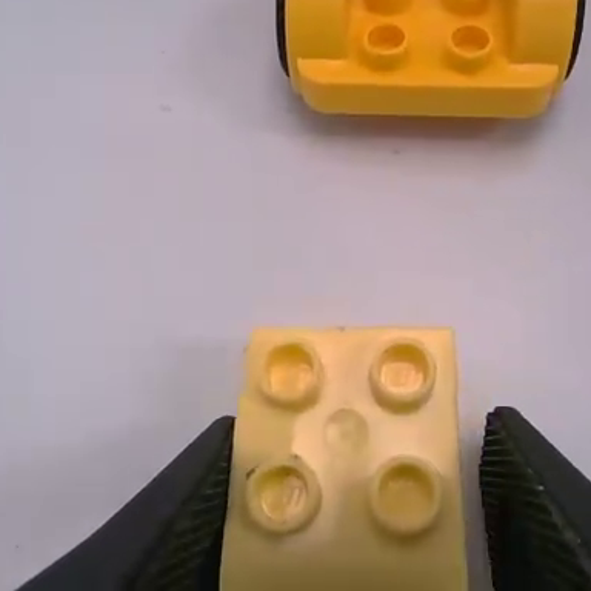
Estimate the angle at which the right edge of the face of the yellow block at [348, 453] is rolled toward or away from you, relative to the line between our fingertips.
1° away
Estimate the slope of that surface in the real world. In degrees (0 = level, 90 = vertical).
4°
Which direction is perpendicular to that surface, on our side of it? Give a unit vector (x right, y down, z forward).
[-0.09, -0.33, -0.94]
